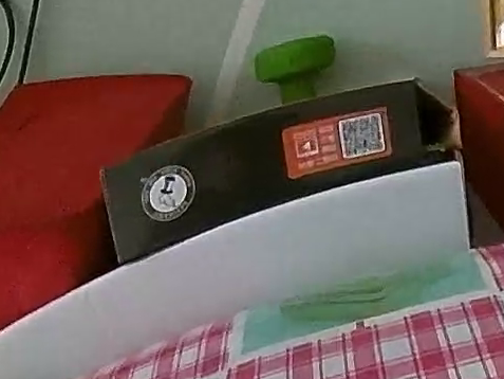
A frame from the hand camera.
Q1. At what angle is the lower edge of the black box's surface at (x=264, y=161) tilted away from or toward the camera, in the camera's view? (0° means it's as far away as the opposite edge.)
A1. Toward the camera by 6 degrees

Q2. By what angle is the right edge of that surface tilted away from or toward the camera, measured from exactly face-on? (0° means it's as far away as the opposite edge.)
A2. Toward the camera by 3 degrees

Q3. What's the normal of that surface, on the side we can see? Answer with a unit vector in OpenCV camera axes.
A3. x=-0.07, y=-0.06, z=-1.00

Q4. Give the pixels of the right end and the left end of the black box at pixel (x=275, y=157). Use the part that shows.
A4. (x=449, y=109) and (x=109, y=229)

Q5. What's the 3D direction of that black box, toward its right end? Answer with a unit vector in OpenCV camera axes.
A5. x=0.95, y=-0.31, z=-0.04

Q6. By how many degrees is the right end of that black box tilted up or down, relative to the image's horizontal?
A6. Up by 20 degrees

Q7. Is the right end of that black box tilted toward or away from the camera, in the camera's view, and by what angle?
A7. 0 degrees

